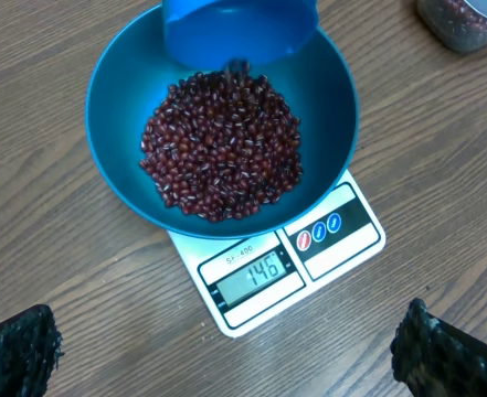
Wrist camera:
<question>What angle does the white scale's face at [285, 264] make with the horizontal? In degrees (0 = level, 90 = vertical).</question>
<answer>6°</answer>
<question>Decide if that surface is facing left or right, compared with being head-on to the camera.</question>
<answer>right</answer>
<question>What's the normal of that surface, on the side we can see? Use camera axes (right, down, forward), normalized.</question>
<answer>(0.10, -0.16, -0.98)</answer>
